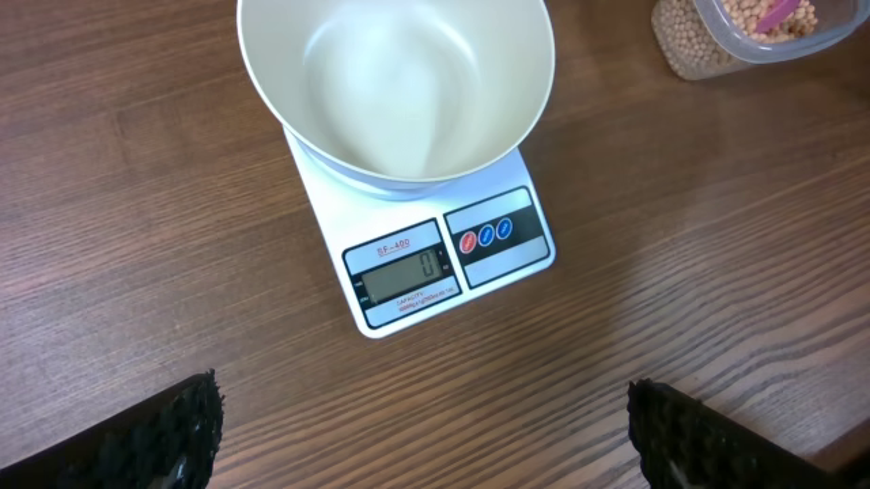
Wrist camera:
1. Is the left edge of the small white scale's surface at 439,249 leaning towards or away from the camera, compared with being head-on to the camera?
towards
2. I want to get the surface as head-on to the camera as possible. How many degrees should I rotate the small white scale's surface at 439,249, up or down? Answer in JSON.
{"turn": "down", "degrees": 3}
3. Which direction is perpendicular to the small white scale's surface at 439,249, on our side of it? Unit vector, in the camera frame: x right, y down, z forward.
x=0.25, y=-0.05, z=-0.97
